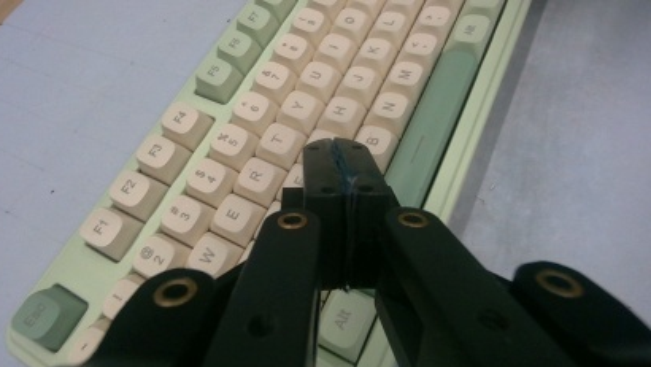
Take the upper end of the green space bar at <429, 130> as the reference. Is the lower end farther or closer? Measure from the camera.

Closer

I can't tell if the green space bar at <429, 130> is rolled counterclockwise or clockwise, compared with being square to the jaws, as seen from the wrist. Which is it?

CW

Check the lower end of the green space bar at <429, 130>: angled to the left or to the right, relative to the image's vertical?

Left

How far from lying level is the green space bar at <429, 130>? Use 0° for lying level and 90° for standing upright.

0 degrees

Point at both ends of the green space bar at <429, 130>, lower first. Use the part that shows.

<397, 202> and <465, 49>

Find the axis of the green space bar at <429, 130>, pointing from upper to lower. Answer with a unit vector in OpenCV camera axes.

(-0.44, 0.83, -0.34)

